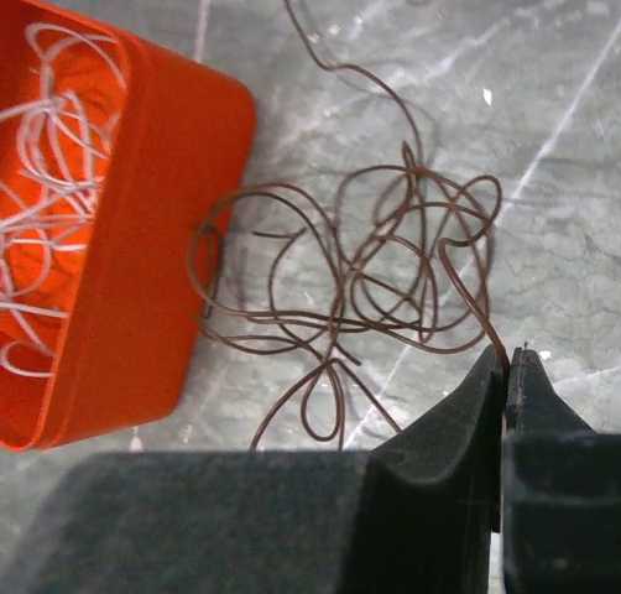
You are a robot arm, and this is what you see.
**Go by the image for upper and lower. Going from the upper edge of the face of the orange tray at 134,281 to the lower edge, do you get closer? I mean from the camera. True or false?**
False.

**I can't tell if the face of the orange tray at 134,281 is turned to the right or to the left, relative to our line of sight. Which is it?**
Right.

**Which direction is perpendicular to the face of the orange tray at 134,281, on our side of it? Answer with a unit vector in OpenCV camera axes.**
[0.70, 0.38, -0.60]

